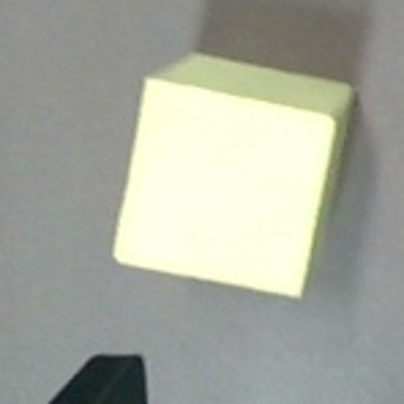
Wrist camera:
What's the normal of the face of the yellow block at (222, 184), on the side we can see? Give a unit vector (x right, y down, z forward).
x=-0.21, y=0.24, z=-0.95

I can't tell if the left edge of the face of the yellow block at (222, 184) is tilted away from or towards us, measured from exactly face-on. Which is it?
away from us

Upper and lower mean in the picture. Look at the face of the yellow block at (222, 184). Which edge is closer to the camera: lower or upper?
the upper edge

